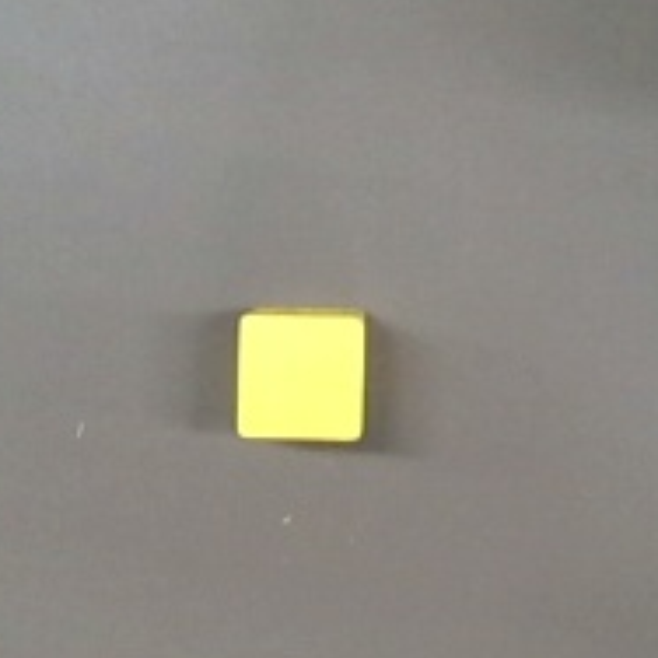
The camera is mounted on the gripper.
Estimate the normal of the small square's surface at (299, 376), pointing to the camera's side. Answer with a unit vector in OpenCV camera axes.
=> x=-0.03, y=0.06, z=-1.00
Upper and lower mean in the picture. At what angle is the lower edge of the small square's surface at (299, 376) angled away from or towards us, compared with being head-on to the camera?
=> away by 5 degrees
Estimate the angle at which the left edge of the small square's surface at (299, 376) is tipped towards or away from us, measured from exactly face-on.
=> away by 3 degrees
